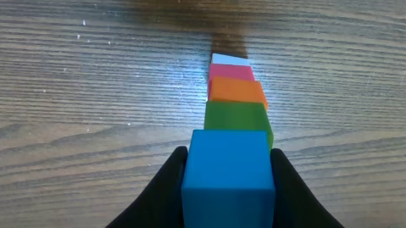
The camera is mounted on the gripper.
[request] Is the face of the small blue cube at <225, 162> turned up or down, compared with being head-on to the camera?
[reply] up
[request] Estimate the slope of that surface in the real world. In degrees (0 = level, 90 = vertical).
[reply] 84°
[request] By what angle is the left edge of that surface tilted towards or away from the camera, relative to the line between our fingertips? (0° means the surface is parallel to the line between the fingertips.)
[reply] 0°
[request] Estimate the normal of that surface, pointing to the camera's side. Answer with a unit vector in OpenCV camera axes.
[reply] [-0.03, -0.81, -0.58]
